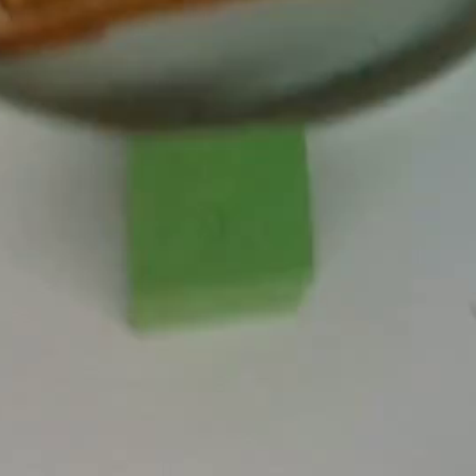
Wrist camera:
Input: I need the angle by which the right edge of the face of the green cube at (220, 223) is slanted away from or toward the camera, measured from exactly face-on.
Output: 6° away
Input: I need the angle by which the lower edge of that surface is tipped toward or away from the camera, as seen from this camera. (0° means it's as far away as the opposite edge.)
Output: 15° toward
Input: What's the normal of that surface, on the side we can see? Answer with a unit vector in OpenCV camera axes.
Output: (0.11, -0.24, -0.96)
